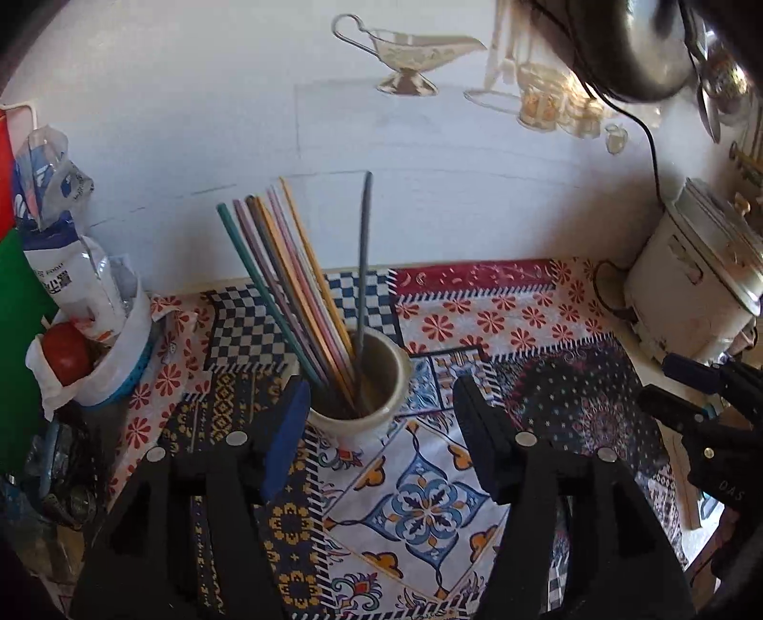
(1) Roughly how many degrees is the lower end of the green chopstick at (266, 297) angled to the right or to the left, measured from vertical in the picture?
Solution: 29 deg to the right
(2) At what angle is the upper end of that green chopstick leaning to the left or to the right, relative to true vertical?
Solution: 11 deg to the left
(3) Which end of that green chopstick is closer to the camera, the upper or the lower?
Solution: the upper end
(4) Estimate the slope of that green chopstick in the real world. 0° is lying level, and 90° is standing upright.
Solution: 53 deg
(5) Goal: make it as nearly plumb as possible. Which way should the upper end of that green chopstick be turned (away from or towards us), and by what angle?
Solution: turn it 36 deg towards us
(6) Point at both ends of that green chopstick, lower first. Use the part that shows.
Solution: (321, 387) and (219, 203)
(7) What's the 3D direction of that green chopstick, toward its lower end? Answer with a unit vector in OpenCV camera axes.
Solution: [0.39, 0.85, 0.36]
